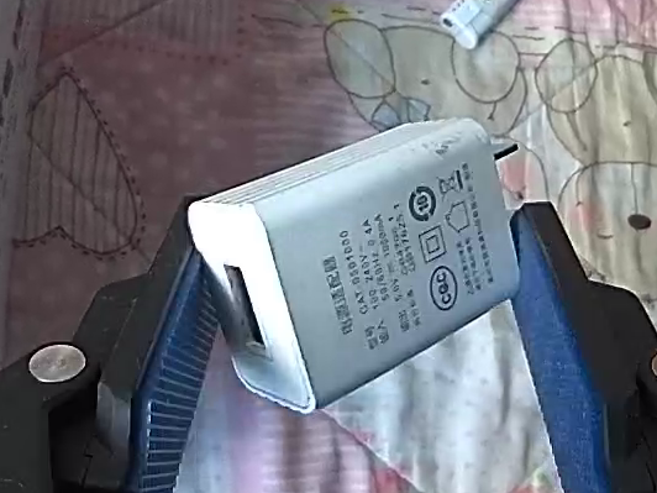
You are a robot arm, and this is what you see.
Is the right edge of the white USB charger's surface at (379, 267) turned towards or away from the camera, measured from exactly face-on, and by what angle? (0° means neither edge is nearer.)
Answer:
36° away from the camera.
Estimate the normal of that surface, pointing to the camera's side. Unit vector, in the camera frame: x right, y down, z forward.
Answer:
x=0.54, y=0.03, z=-0.84
